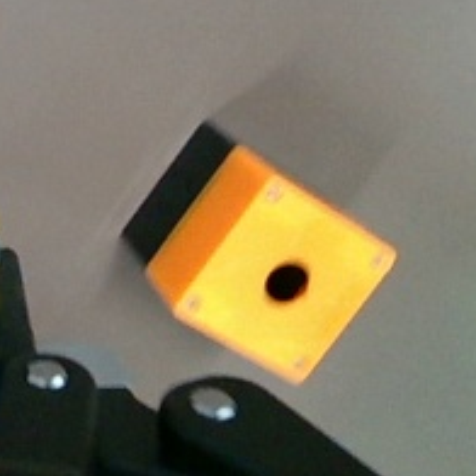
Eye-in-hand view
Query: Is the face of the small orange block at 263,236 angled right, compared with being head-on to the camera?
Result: yes
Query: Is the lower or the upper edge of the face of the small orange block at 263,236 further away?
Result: the lower edge
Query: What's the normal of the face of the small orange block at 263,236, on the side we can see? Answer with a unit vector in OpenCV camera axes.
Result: [0.42, 0.47, -0.77]
